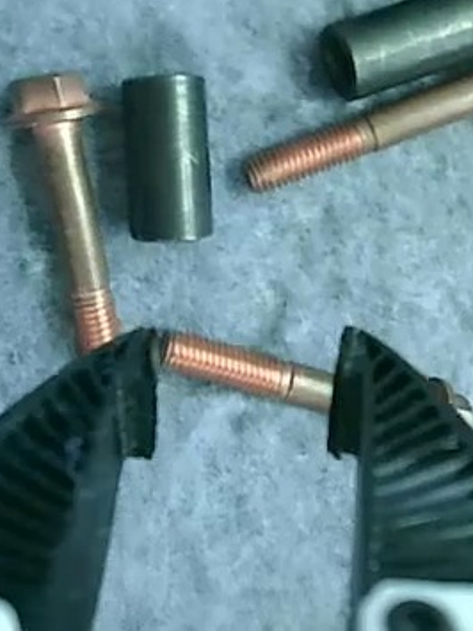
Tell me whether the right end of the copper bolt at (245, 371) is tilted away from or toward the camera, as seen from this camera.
away
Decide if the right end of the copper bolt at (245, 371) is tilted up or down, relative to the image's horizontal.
down
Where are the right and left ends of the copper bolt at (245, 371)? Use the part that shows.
(332, 395) and (160, 348)
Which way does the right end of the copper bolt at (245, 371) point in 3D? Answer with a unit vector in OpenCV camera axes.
(0.94, 0.26, 0.21)
